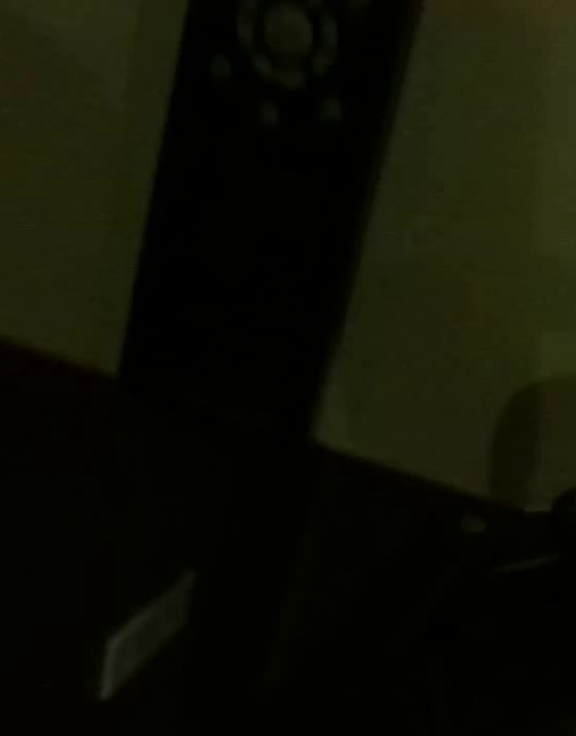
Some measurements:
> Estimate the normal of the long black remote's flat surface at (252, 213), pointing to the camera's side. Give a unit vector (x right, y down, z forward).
(-0.41, 0.32, -0.85)
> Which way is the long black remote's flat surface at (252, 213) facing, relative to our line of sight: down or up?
down
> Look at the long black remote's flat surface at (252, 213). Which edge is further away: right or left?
left
